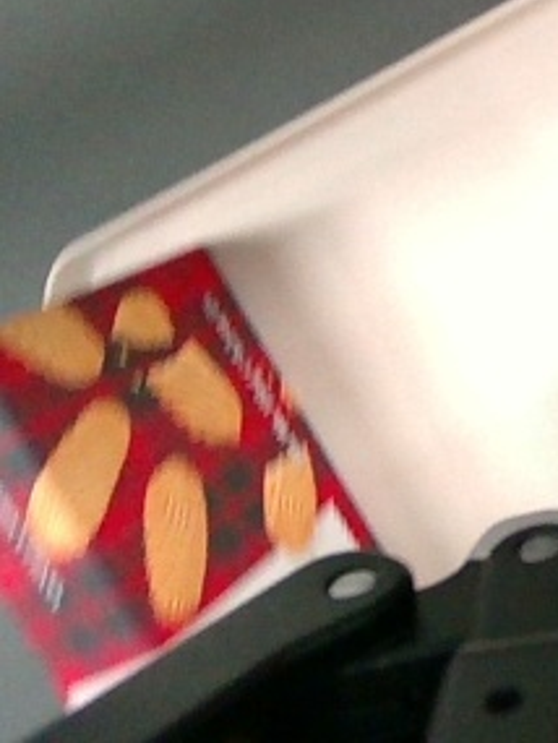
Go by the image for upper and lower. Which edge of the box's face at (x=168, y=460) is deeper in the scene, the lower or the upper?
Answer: the upper edge
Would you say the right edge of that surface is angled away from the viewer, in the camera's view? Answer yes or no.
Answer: yes
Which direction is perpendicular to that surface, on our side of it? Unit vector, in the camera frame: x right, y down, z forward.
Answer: [0.61, -0.34, -0.71]
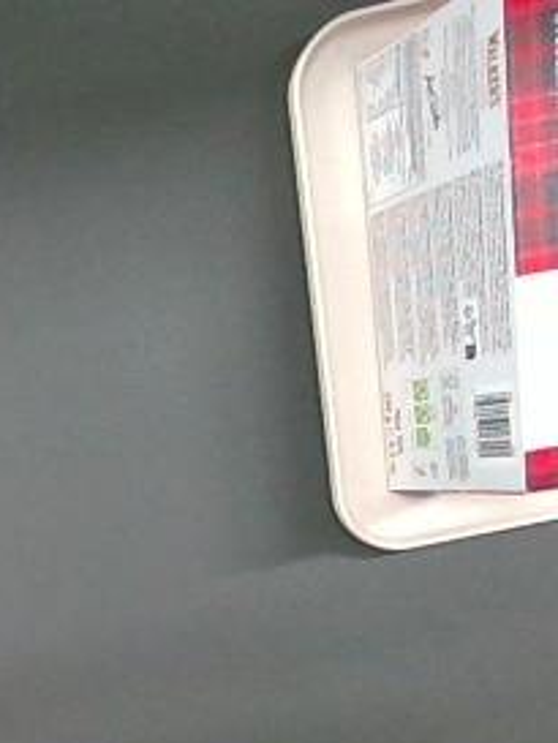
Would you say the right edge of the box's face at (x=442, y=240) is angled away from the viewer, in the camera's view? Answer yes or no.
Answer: no
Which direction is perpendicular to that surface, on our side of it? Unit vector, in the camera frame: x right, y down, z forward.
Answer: [-0.88, 0.11, -0.46]
